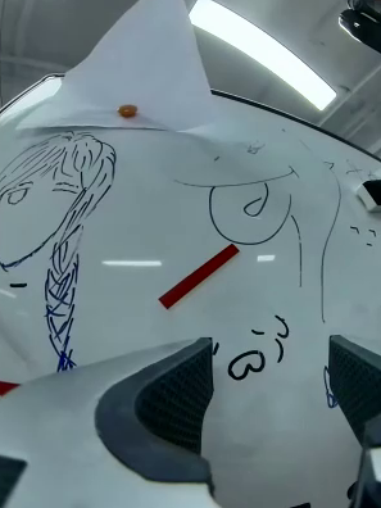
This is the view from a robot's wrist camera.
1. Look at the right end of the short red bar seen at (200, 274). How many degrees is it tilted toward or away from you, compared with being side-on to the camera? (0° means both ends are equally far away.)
Away from me by 19°
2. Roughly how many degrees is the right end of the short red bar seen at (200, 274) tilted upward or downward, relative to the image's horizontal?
Upward by 38°
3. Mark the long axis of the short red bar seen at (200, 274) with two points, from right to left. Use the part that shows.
(236, 246) and (162, 304)
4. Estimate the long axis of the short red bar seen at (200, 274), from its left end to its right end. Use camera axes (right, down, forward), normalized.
(0.78, -0.54, 0.32)
